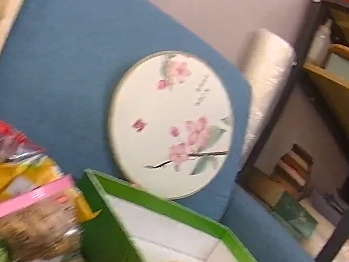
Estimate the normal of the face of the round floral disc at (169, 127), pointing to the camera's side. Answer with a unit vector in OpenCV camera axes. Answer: (0.54, 0.18, -0.82)
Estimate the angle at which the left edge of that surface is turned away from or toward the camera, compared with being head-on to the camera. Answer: 33 deg toward the camera
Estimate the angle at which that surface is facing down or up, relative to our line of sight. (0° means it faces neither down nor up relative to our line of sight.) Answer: 12 deg down
